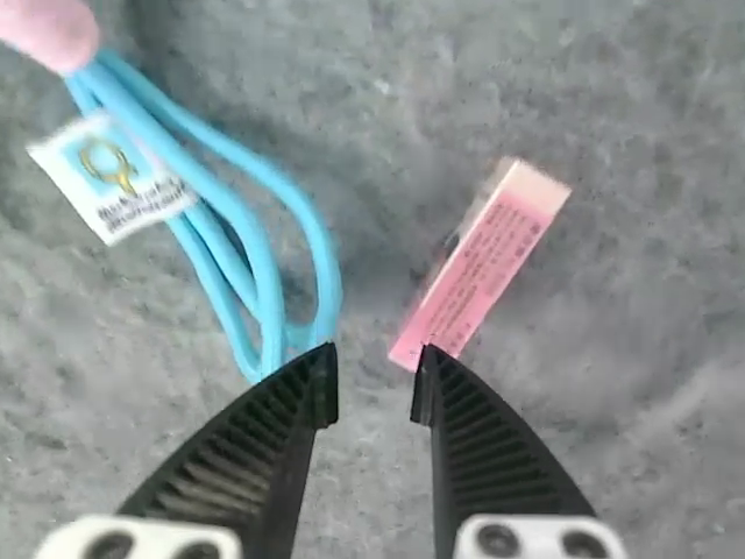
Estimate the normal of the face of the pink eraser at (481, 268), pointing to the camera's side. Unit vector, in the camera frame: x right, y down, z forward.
(-0.03, 0.32, -0.95)
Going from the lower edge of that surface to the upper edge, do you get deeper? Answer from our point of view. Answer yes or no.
no
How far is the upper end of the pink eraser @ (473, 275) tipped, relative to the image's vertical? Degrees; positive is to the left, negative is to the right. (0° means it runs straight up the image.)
-33
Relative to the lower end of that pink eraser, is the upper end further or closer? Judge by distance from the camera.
closer
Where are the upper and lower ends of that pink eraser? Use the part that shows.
(541, 172) and (409, 373)
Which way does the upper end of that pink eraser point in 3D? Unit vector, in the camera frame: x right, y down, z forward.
(0.50, -0.83, -0.27)
